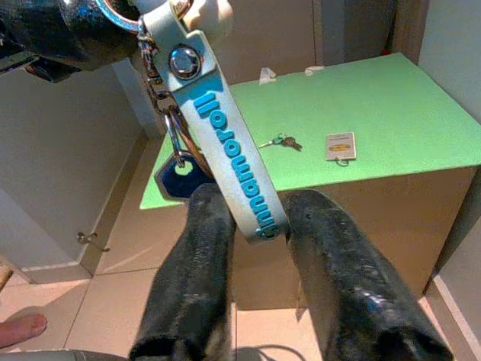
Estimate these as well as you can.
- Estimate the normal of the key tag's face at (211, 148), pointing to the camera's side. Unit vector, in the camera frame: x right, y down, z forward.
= [0.15, 0.13, -0.98]
